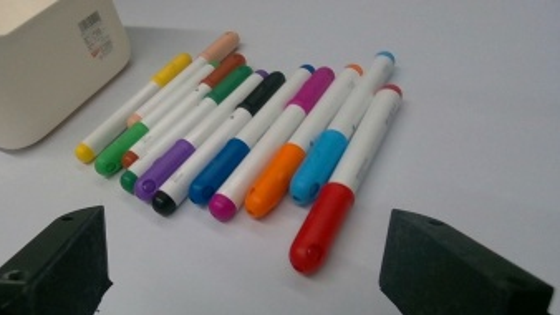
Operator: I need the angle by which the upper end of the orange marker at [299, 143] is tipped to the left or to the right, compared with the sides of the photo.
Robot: 37 degrees right.
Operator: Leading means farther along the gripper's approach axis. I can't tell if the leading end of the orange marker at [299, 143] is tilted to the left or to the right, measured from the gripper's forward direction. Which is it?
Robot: Right.
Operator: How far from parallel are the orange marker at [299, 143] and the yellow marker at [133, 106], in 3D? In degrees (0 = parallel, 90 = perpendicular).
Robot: 4 degrees.
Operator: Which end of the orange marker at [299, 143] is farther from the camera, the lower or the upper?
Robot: Upper.
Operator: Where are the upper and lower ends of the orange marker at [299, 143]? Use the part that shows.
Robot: [357, 65] and [248, 213]
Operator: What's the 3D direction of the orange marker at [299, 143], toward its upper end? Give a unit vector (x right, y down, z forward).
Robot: [0.48, -0.64, 0.61]
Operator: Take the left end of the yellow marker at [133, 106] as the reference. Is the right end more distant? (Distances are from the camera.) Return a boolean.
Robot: True
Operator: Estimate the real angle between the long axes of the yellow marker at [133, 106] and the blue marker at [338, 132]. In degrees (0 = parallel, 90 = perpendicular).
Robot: 7 degrees.
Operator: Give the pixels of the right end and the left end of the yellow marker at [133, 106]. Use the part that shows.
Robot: [188, 53] and [79, 158]
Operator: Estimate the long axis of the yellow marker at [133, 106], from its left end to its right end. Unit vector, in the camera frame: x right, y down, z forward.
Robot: [0.49, -0.67, 0.55]
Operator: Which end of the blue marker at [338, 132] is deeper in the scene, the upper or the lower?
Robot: Upper.
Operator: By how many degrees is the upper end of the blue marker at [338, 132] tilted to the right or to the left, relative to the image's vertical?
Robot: 33 degrees right.
